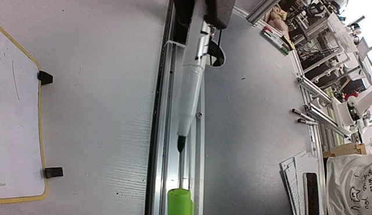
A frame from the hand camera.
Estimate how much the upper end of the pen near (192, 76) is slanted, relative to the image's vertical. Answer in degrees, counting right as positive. 9
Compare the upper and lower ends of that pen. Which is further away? upper
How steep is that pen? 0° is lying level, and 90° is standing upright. 23°
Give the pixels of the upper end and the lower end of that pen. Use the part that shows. (204, 0) and (180, 152)
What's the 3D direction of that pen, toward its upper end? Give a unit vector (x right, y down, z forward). [0.15, -0.98, 0.10]
